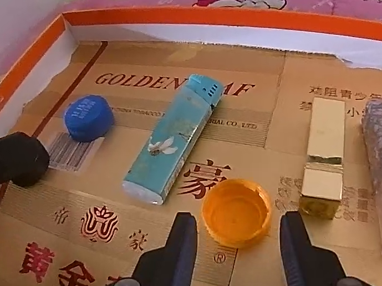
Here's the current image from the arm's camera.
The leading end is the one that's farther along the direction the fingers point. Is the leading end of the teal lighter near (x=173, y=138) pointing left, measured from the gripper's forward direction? No
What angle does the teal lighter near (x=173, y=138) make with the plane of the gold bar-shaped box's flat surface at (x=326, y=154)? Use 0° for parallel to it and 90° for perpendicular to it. 0 degrees
